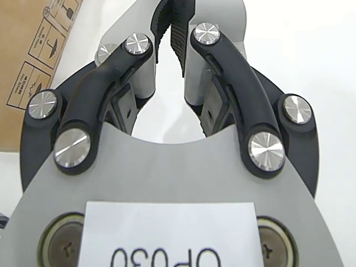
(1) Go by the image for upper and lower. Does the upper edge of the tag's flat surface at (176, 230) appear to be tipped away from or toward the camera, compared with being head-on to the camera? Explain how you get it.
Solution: Normal (right, down, forward): [0.01, -0.43, -0.90]
Result: away
